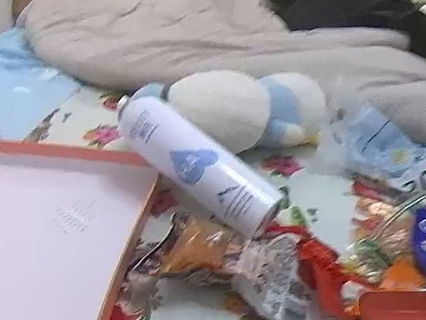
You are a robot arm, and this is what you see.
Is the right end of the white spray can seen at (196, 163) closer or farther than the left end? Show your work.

Ends: right (269, 223); left (124, 104)
Axis, left to right (right, down, forward): x=0.73, y=0.58, z=-0.36
Result: Closer.

